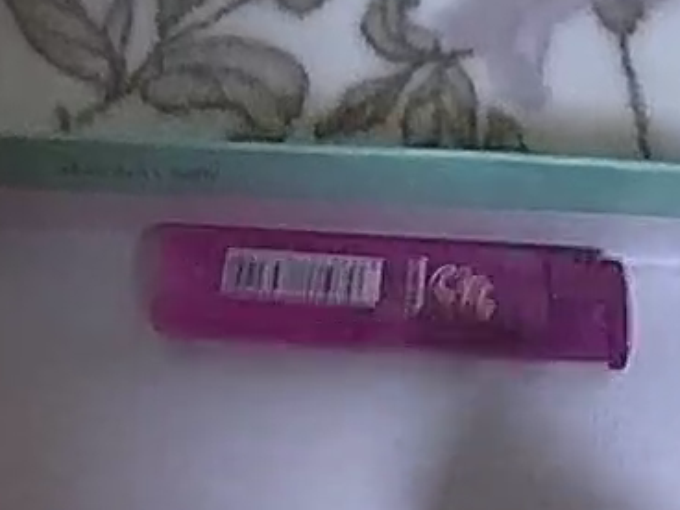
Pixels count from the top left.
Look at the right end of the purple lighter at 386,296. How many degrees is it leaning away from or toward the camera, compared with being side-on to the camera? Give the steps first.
Ends: right 635,310; left 137,279
Axis, left to right (right, down, forward): x=0.99, y=0.06, z=-0.10
Result: 4 deg toward the camera.
